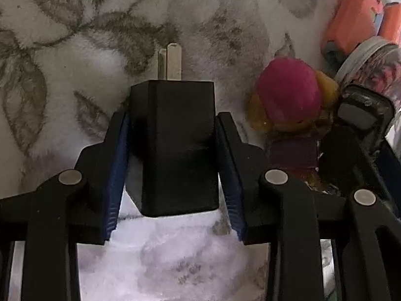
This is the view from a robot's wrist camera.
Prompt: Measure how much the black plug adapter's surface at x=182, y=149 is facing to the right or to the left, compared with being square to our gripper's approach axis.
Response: To the right by 22 deg.

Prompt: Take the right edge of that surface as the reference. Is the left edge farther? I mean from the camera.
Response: No.

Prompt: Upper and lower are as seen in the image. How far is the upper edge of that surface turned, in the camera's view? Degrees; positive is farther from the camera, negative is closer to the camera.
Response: -4

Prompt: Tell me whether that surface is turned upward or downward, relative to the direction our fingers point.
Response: Upward.

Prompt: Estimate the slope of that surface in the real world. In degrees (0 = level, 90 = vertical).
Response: 7 deg.

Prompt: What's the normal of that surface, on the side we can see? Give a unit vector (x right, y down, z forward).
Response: x=0.43, y=0.06, z=-0.90

